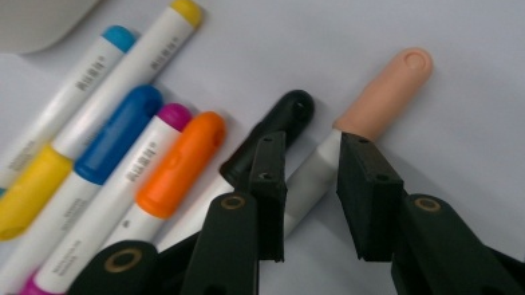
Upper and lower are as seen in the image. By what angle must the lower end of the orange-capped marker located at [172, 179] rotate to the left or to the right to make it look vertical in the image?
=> turn it right by 36 deg
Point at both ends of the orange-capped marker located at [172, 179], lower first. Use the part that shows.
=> [117, 255] and [218, 115]
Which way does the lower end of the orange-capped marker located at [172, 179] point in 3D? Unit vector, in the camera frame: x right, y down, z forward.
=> [-0.57, 0.82, -0.02]
